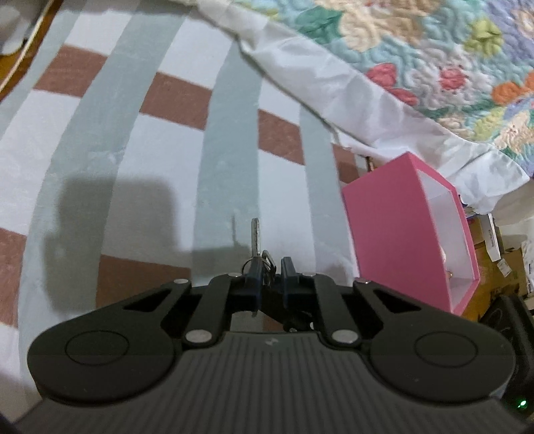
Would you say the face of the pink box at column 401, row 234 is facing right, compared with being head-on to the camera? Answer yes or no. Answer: no
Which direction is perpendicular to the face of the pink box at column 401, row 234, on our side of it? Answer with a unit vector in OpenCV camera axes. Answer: (-0.83, -0.05, -0.55)
